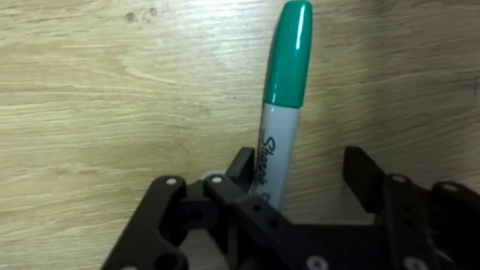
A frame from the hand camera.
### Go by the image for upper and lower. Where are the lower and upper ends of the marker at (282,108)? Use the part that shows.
(266,207) and (299,0)

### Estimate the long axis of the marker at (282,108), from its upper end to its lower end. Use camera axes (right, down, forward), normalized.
[-0.13, 0.97, 0.19]

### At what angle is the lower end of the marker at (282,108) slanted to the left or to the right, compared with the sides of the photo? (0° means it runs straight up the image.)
to the left by 9 degrees

